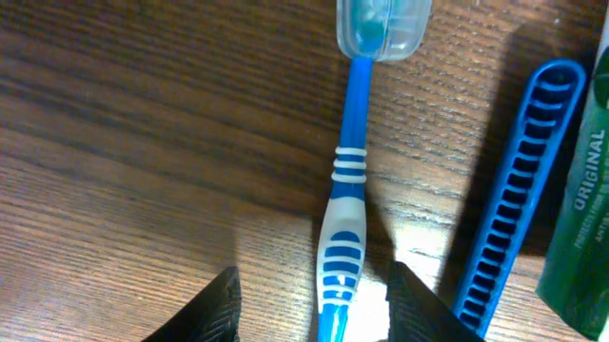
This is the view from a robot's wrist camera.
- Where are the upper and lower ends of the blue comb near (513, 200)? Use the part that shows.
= (565, 59) and (464, 328)
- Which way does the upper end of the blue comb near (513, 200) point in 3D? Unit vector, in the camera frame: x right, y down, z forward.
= [0.18, -0.95, -0.25]
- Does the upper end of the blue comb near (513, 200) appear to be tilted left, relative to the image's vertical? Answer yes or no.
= No
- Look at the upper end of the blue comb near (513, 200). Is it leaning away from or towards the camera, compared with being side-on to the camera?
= Towards
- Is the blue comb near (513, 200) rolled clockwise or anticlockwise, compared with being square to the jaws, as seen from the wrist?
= Clockwise
